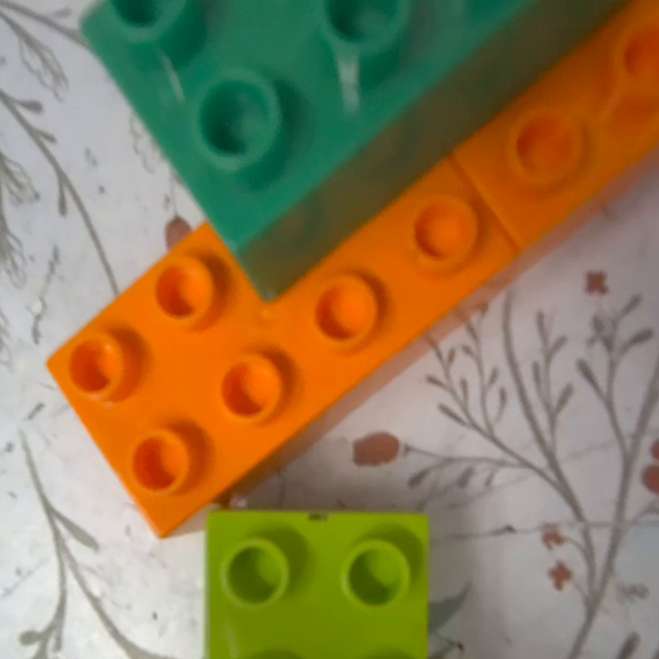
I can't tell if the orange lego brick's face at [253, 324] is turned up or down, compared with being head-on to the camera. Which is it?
Up.

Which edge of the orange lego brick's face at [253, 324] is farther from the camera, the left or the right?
Left.

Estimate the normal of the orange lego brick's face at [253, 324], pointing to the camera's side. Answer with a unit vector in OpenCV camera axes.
[-0.12, -0.25, -0.96]

